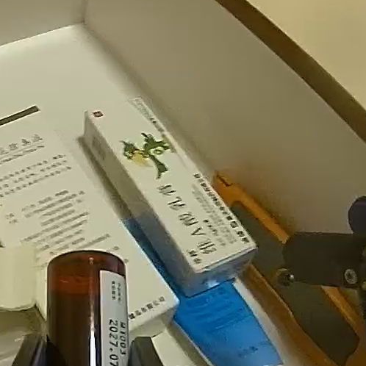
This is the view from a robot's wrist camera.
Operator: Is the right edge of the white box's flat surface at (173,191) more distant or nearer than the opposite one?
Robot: more distant
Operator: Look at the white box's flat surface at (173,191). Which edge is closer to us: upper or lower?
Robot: lower
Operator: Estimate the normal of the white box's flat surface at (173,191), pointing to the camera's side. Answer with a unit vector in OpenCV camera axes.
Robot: x=0.17, y=-0.65, z=-0.74
